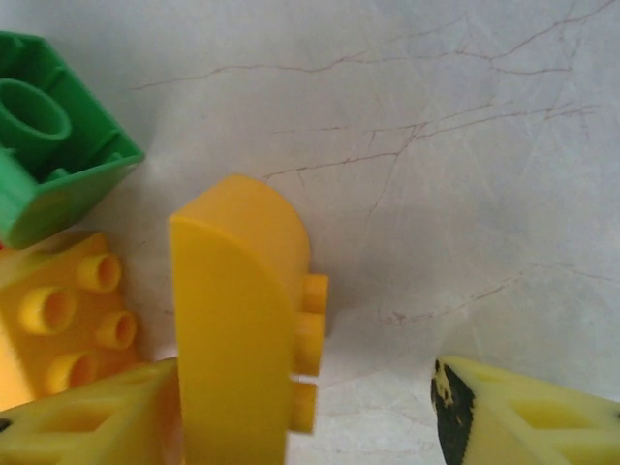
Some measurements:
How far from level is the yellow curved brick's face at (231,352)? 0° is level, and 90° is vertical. 7°
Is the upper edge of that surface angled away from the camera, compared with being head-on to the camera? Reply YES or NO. NO
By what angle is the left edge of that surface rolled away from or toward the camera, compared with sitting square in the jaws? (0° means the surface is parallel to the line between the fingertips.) 0°
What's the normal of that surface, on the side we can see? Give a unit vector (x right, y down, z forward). [0.00, 0.34, -0.94]
